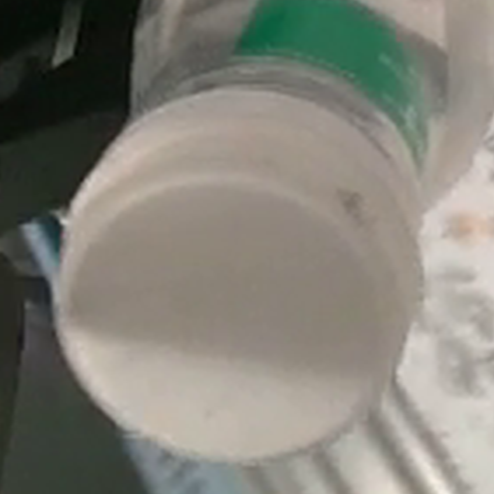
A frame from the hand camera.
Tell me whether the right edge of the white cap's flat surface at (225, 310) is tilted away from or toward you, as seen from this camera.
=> Toward.
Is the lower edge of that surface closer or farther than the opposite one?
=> Farther.
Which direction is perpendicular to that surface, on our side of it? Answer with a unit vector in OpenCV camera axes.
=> [-0.13, 0.41, -0.90]
